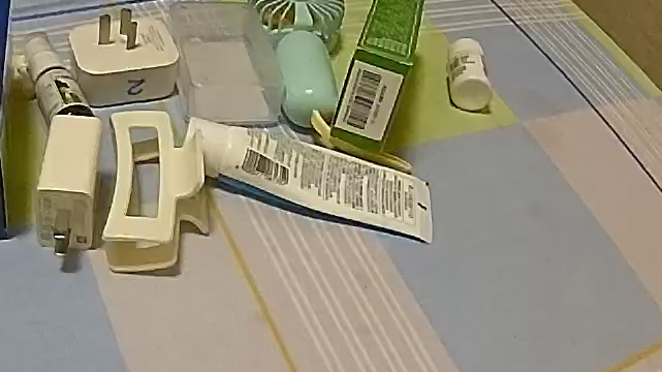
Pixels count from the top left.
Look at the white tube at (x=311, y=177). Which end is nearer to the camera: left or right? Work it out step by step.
Ends: left (x=182, y=142); right (x=438, y=214)
Axis, right to left (right, down, forward): x=-0.91, y=-0.25, z=-0.32
Result: Left
